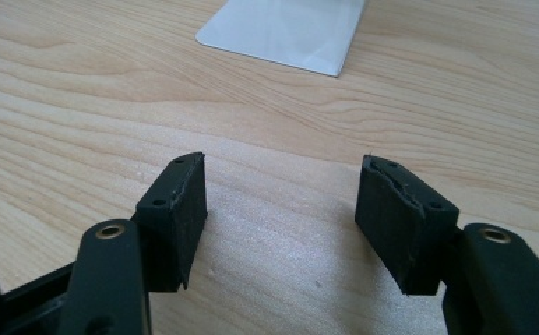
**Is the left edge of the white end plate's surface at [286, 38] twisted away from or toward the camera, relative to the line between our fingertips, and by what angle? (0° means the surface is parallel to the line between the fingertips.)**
0 degrees

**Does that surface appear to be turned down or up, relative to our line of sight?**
up

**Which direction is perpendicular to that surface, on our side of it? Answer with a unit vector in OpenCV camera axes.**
[0.03, -0.58, -0.81]

